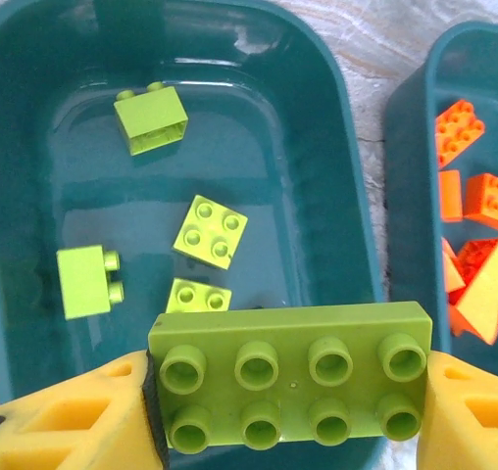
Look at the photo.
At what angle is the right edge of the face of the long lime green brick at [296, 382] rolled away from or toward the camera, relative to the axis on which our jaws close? 2° away from the camera
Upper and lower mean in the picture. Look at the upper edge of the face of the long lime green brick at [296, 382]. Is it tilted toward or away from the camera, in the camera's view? Toward the camera
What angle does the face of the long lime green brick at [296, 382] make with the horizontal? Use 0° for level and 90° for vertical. 27°
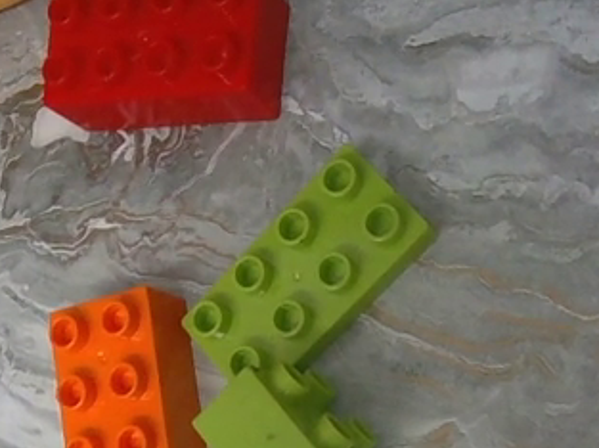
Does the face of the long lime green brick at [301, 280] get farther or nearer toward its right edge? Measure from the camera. Nearer
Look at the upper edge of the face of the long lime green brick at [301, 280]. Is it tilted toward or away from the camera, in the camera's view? Away from the camera
